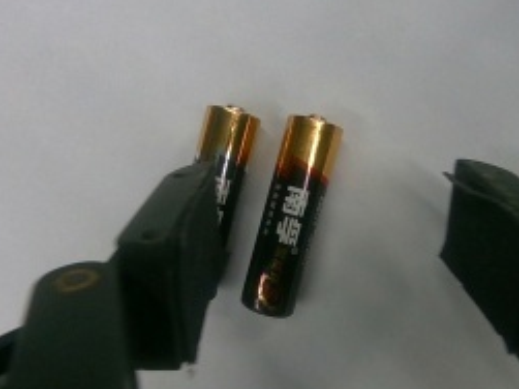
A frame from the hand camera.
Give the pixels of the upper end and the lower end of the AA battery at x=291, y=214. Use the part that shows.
x=318, y=116 and x=264, y=314
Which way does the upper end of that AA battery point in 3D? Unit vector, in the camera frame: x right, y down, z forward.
[0.26, -0.96, -0.06]
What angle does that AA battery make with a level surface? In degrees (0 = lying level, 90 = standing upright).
1 deg
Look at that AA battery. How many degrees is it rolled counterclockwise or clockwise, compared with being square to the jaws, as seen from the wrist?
15 deg clockwise
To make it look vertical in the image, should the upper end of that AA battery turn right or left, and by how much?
turn it 15 deg left
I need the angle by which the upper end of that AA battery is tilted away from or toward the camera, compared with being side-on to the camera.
5 deg toward the camera
